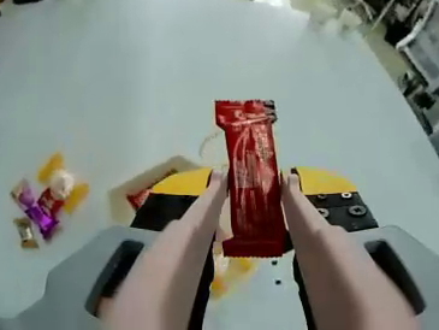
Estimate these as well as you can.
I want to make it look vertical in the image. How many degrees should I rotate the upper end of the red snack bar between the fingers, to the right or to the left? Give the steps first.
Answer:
Ends: upper [243, 99]; lower [263, 257]
Result: turn it 7 degrees to the right
